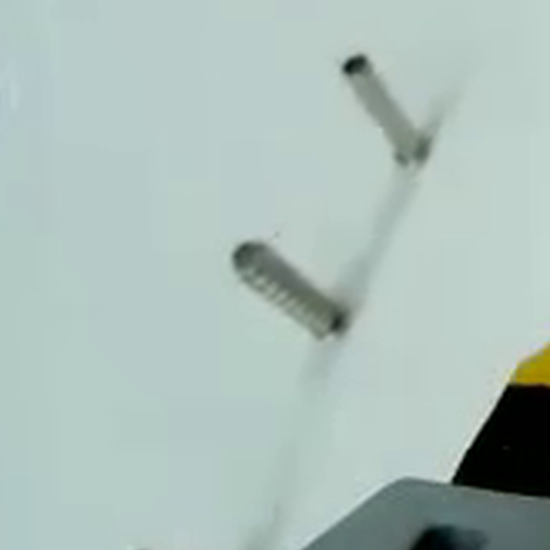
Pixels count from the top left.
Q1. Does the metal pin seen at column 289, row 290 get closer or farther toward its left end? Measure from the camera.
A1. Closer.

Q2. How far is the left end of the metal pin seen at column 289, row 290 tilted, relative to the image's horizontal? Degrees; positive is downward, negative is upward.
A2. -38

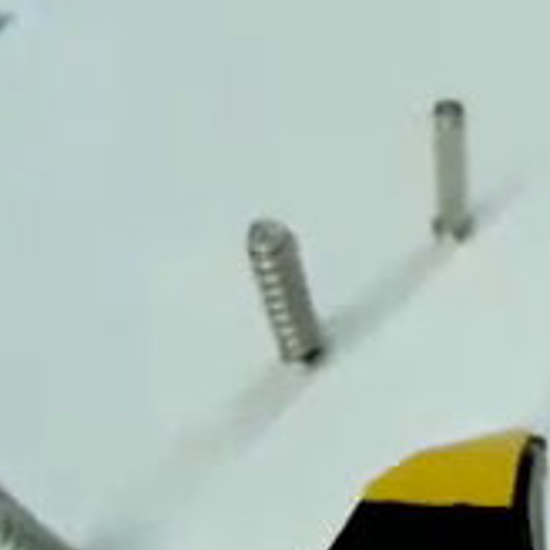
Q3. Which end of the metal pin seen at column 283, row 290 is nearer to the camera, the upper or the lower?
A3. Upper.

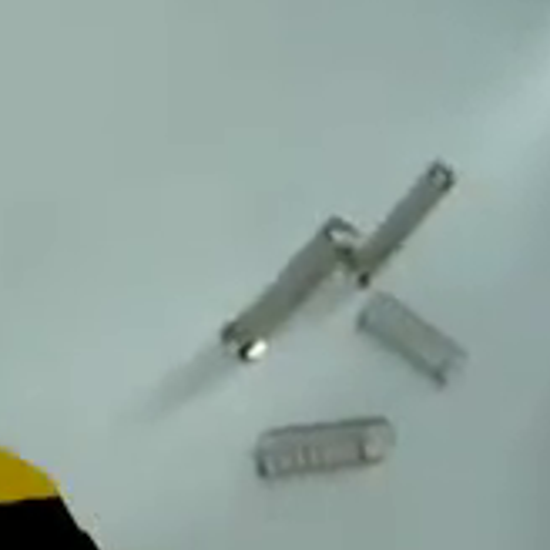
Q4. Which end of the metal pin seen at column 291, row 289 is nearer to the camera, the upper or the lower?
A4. Upper.

